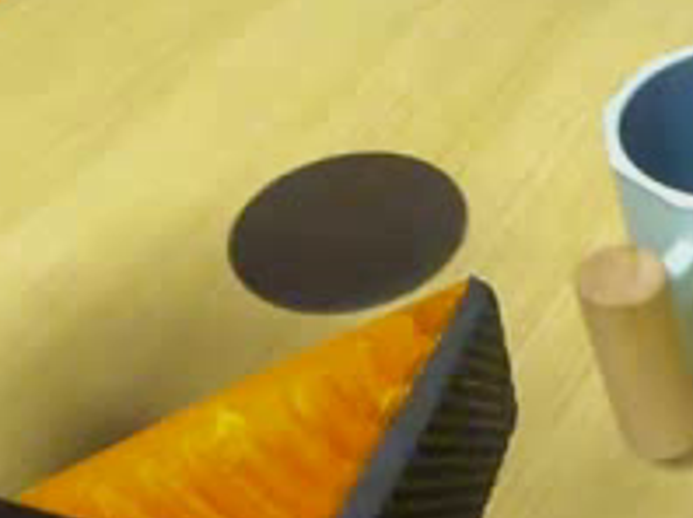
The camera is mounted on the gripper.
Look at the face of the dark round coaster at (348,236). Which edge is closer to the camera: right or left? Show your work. Normal (right, down, forward): x=-0.30, y=-0.66, z=-0.69
Result: Right
